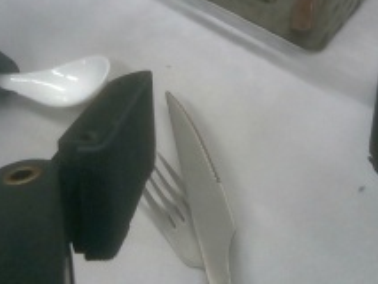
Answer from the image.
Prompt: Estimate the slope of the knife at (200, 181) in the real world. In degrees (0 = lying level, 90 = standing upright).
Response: 1 degree.

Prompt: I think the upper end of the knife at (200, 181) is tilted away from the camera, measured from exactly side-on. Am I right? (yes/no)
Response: Yes.

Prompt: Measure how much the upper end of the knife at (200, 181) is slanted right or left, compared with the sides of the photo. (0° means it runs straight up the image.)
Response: 16 degrees left.

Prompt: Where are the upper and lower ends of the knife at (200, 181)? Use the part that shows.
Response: (174, 91) and (230, 282)

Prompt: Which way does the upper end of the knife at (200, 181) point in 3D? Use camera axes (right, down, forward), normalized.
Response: x=-0.26, y=-0.84, z=0.48

